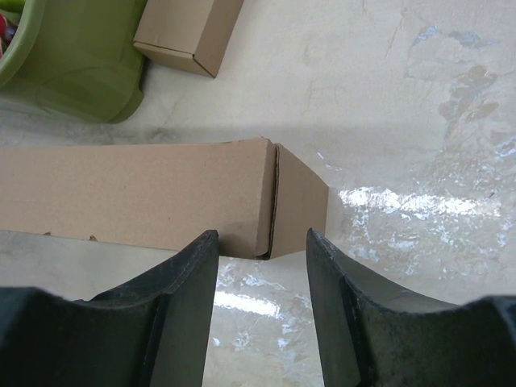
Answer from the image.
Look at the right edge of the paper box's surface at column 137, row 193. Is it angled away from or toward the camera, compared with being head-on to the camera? toward
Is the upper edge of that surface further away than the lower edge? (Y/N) Y
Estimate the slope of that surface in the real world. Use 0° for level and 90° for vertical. 5°
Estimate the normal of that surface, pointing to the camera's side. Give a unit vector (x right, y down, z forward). (-0.36, -0.20, -0.91)
